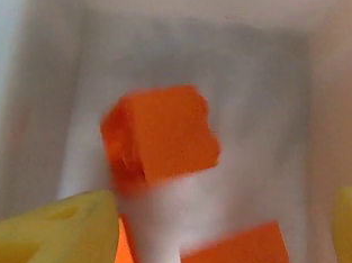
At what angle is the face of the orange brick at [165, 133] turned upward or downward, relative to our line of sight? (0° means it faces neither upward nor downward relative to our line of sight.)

2 degrees upward.

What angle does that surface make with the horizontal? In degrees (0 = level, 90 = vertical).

7 degrees.

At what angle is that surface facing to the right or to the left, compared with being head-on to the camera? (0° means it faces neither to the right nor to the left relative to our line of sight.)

6 degrees to the right.

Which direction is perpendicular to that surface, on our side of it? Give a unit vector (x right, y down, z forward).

(0.12, -0.05, -0.99)

